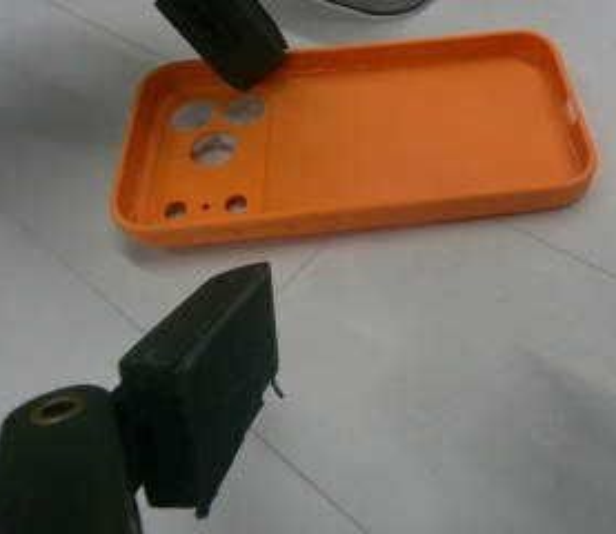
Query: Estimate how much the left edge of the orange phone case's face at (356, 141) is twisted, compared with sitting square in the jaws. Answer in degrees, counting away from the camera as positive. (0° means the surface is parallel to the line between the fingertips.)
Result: 3
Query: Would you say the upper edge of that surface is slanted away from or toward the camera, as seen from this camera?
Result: away
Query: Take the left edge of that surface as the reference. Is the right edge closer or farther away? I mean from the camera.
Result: closer
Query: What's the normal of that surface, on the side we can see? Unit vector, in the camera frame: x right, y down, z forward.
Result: [-0.23, -0.52, -0.82]
